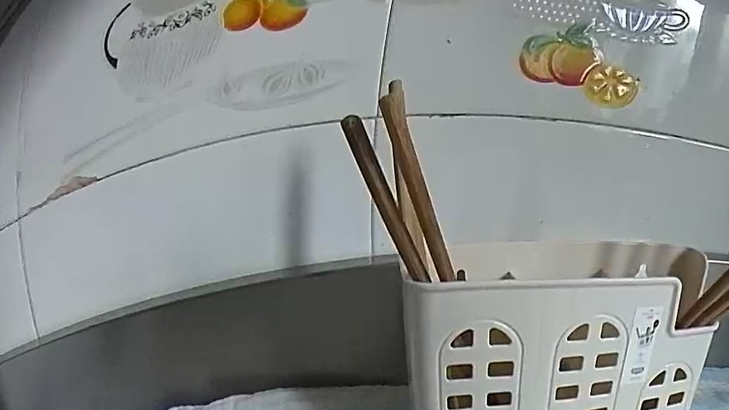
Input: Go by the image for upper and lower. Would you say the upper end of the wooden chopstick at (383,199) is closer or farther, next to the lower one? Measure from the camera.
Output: Closer.
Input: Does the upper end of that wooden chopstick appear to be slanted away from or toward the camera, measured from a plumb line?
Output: Toward.
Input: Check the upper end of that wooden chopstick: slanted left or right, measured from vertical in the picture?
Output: Left.
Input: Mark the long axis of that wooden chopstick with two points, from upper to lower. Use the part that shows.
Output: (348,115) and (423,283)
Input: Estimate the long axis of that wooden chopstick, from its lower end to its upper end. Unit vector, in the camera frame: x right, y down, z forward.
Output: [-0.42, -0.79, -0.46]
